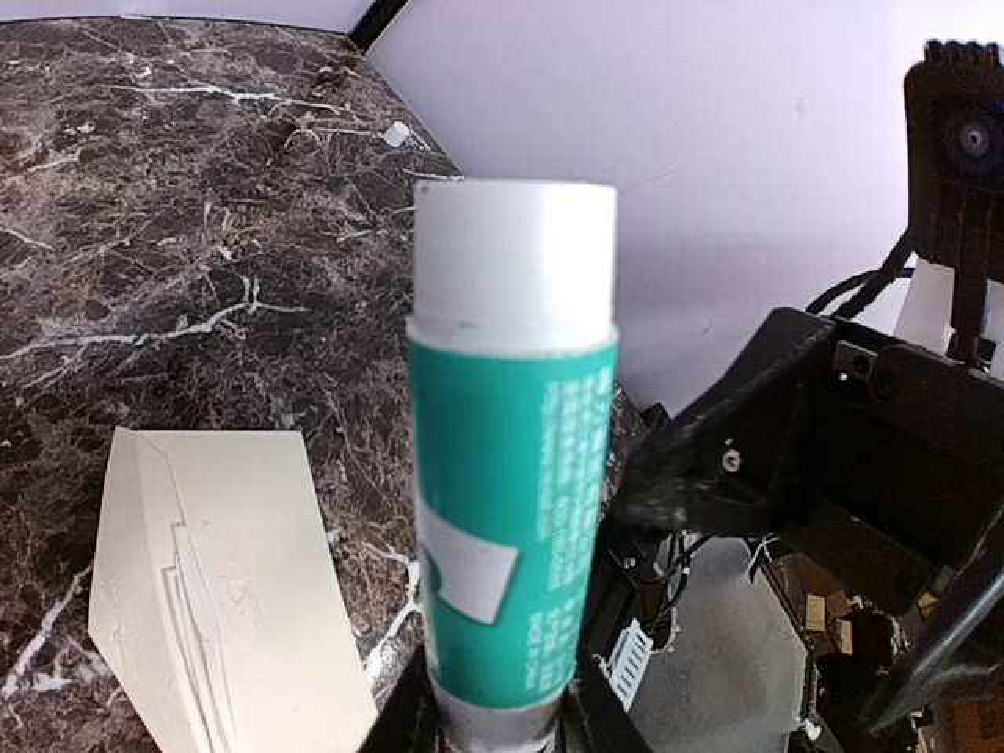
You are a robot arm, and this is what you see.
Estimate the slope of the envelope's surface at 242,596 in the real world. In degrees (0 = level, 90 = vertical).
1°
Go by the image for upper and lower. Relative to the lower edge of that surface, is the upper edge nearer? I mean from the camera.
No
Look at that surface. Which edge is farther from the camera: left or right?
Right
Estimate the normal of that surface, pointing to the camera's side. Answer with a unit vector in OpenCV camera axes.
(0.67, -0.47, -0.57)
